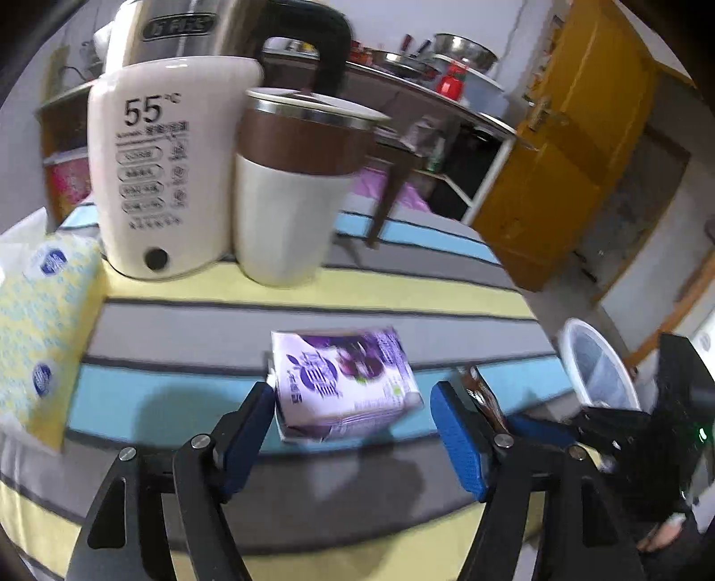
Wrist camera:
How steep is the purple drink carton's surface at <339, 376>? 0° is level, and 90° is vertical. 3°
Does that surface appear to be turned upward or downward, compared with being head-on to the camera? up
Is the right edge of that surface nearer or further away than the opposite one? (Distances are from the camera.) further away
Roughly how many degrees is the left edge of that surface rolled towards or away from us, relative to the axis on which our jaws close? 13° towards
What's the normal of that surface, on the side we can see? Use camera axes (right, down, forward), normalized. (0.25, -0.70, -0.67)
